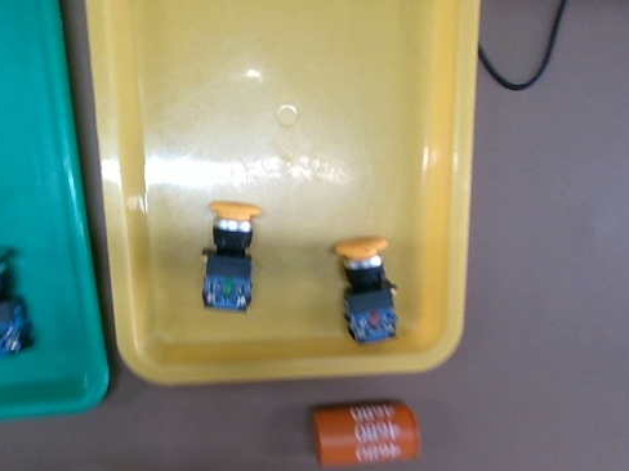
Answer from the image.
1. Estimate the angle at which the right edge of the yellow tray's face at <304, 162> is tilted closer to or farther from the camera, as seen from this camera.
farther from the camera by 7 degrees
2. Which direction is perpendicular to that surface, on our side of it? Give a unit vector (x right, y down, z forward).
[0.15, 0.07, -0.99]
